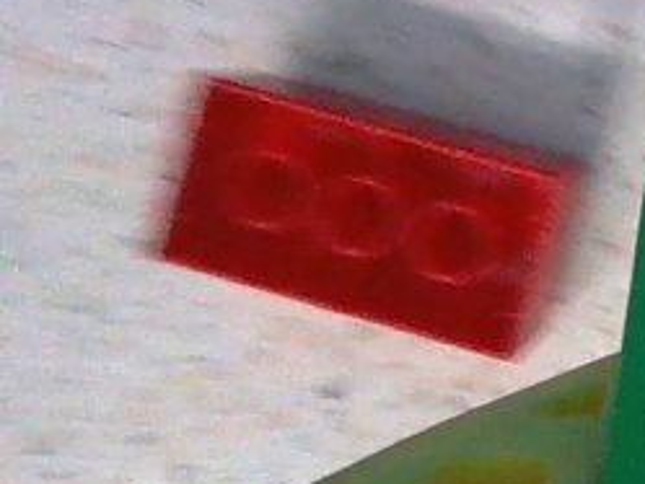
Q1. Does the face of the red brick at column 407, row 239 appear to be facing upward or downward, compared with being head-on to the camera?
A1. Down.

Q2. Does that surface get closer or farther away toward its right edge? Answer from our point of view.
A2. Closer.

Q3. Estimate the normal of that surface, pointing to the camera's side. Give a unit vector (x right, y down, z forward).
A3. (-0.47, 0.17, -0.87)

